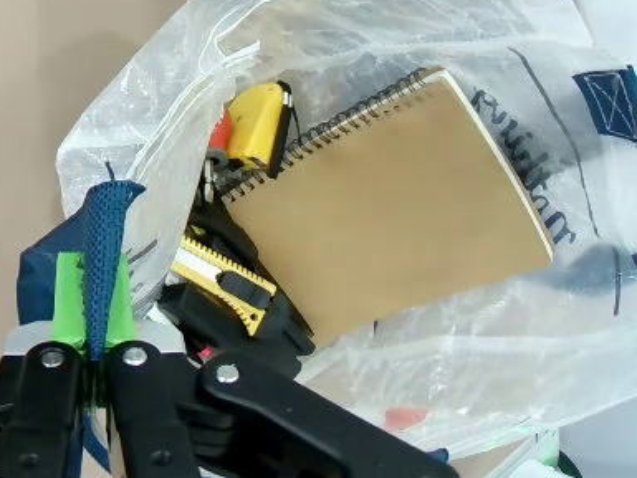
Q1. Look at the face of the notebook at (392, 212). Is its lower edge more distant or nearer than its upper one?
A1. more distant

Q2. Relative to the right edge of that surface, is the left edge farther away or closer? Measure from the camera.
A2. farther away

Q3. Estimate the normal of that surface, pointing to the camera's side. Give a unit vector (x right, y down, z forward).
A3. (-0.37, 0.65, -0.66)

